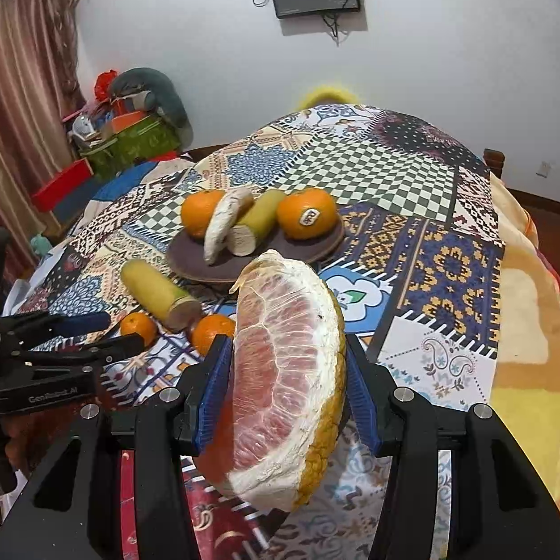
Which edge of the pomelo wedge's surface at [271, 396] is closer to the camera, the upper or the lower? The lower edge.
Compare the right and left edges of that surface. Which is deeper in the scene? The left edge.
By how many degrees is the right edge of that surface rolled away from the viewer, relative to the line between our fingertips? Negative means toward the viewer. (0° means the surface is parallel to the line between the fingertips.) -24
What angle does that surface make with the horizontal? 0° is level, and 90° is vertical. 18 degrees.
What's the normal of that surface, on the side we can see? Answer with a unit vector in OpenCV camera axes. (-0.41, -0.57, -0.72)
